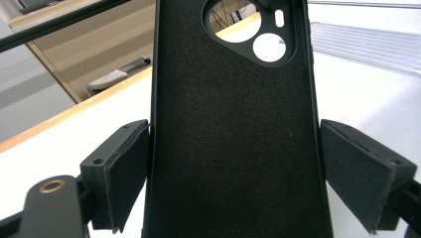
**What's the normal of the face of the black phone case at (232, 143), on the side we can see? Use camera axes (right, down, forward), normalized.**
x=-0.02, y=-0.16, z=-0.99

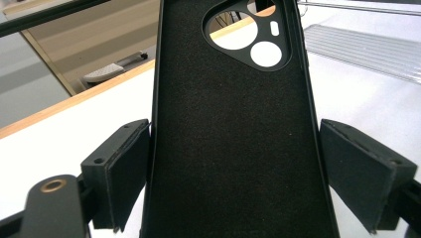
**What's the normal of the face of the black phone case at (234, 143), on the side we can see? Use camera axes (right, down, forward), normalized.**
x=0.00, y=-0.27, z=-0.96

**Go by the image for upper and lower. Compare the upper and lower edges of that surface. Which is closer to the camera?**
The lower edge.

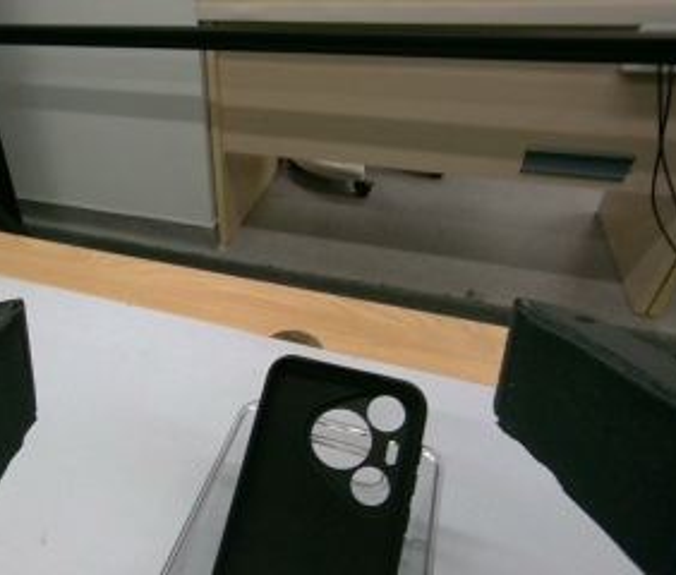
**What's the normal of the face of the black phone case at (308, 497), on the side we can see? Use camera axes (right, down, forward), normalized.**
x=0.00, y=-0.39, z=-0.92

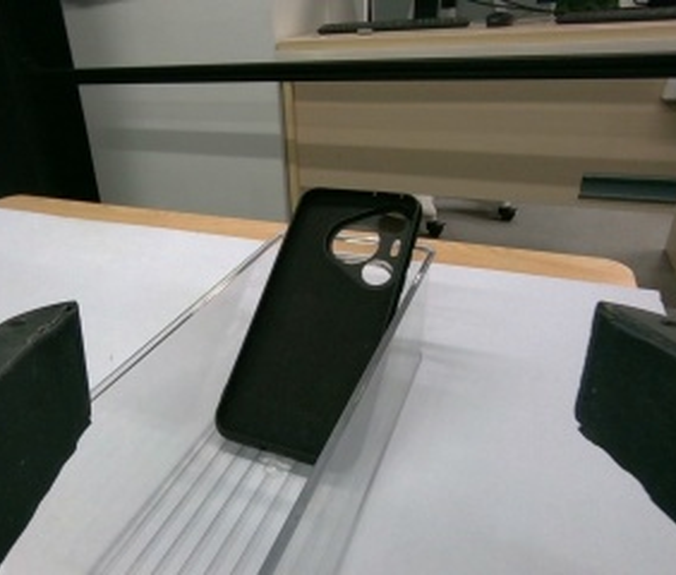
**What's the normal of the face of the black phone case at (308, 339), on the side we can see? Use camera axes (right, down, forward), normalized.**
x=-0.16, y=-0.53, z=-0.83

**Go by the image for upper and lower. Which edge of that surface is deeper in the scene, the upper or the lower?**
The upper edge.

